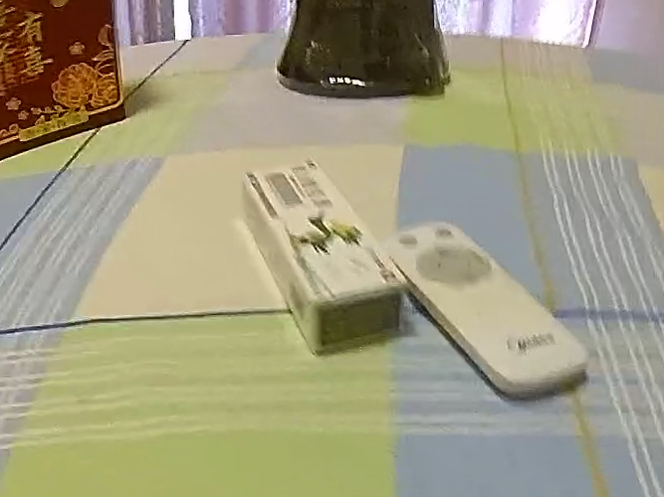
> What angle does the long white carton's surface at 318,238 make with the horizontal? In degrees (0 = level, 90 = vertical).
1 degree.
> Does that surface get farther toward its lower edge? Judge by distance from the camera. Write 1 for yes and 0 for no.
0
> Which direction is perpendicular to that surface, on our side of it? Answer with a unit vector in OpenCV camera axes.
[-0.03, -0.84, -0.54]
